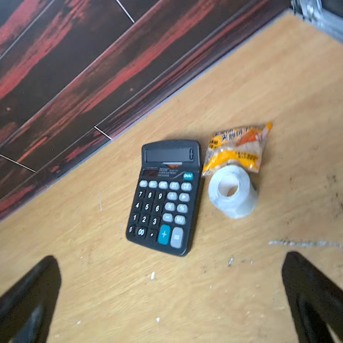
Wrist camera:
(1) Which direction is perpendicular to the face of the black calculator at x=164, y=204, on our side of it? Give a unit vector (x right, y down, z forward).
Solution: (-0.61, -0.31, -0.73)
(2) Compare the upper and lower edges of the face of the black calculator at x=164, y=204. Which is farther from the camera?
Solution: the upper edge
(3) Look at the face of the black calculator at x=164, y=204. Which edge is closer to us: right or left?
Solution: the right edge
